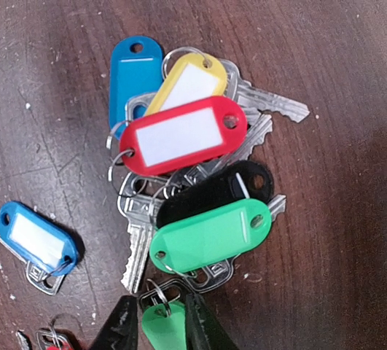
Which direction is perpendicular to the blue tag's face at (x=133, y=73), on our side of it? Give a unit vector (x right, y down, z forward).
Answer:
(0.06, -0.01, -1.00)
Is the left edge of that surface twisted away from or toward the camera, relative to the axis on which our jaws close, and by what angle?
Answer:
4 degrees away from the camera
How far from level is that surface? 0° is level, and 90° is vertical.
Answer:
3 degrees
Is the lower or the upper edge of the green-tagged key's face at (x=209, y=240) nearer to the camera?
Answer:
The upper edge
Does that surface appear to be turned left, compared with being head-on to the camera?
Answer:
No
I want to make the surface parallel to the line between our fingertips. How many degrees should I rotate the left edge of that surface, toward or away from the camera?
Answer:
Turn it 4 degrees away from the camera
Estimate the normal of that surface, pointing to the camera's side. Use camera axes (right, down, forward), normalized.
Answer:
(0.20, 0.17, -0.96)
